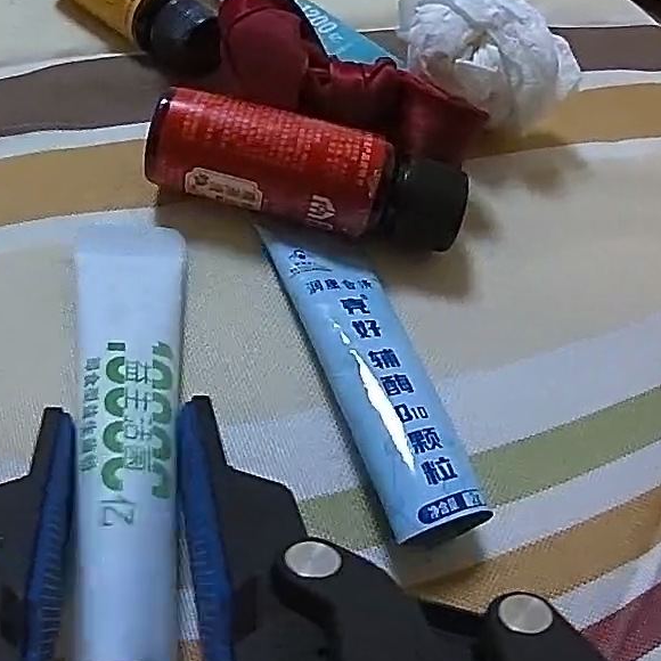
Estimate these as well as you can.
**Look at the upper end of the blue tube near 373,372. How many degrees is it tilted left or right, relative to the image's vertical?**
27° left

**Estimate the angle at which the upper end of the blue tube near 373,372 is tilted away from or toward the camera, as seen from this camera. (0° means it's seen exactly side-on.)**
33° away

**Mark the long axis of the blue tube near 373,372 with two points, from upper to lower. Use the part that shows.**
286,208 and 452,538

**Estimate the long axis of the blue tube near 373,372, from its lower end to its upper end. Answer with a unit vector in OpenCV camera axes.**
[-0.37, -0.73, 0.58]

